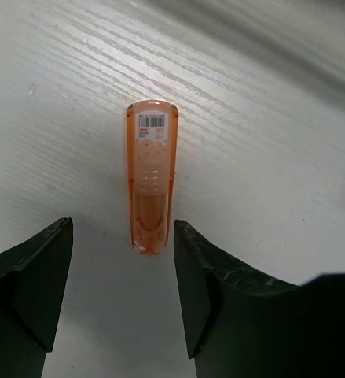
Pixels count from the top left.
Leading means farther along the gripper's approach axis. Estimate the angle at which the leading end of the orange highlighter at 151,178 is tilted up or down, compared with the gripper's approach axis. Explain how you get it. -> Ends: upper 152,99; lower 149,254
Axis, lower to upper (right, down, forward): (0.04, -0.96, -0.28)
Fingers: (-0.07, -0.77, 0.64)
Result: 56 degrees up
